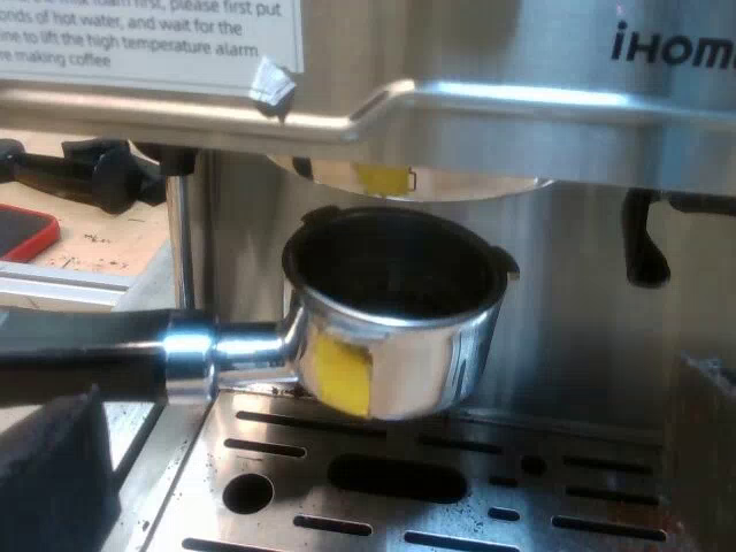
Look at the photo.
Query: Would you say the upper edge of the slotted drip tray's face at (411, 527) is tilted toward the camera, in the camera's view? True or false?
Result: false
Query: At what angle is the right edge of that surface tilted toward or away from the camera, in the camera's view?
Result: away by 4 degrees
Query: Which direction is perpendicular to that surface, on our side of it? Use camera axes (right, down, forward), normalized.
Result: (0.02, -0.84, -0.55)
